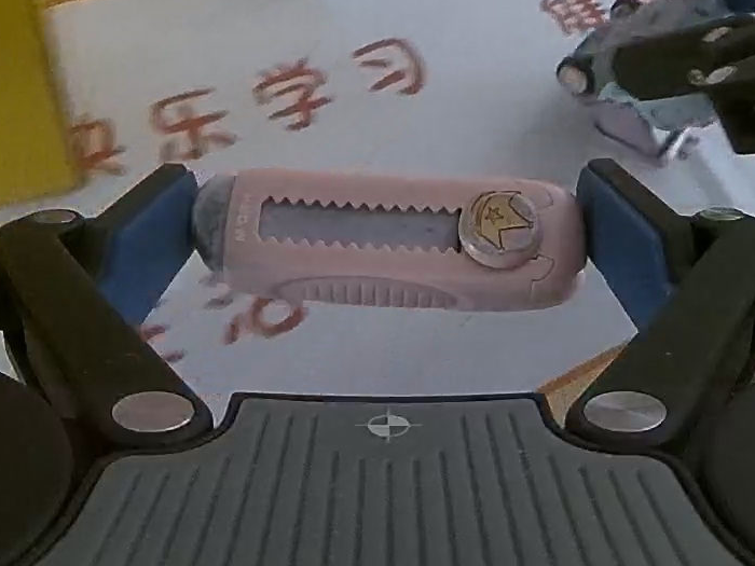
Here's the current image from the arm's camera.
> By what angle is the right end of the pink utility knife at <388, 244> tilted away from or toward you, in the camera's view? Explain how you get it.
Ends: right <587, 249>; left <190, 228>
Axis, left to right (right, down, forward): (0.99, 0.06, -0.11)
Result: 6° toward me
